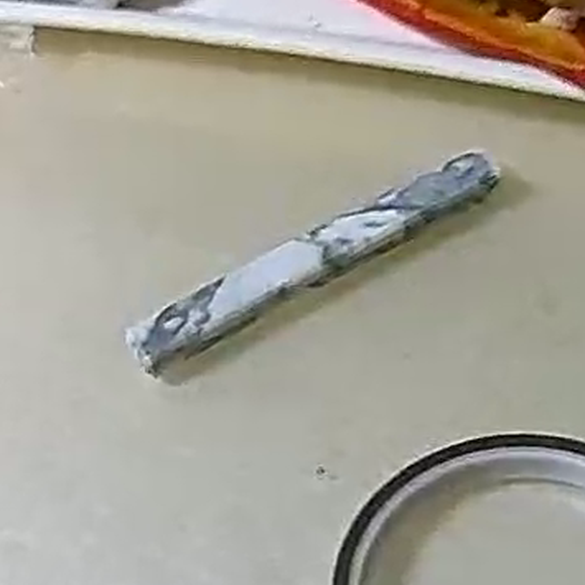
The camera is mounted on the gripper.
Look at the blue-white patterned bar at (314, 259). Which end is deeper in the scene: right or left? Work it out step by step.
Ends: right (497, 166); left (134, 358)
Axis, left to right (right, down, forward): (0.86, -0.46, 0.23)
Result: Right.
